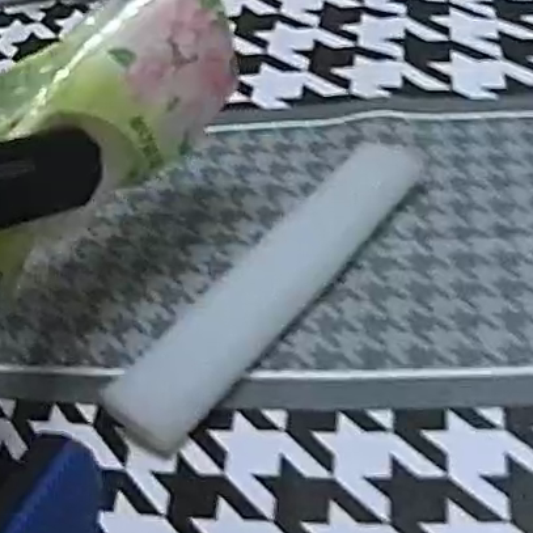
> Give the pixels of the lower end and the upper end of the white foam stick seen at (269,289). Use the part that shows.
(132,435) and (408,145)
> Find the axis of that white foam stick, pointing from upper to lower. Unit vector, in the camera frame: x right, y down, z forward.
x=-0.63, y=0.64, z=-0.44
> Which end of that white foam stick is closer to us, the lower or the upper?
the lower end
